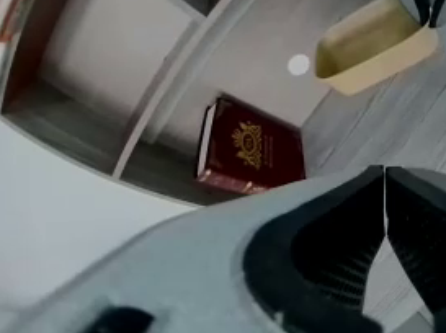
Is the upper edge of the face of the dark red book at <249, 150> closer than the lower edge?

No.

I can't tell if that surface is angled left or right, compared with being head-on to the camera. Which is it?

Right.

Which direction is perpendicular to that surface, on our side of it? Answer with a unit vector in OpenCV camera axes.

[0.46, -0.37, -0.81]

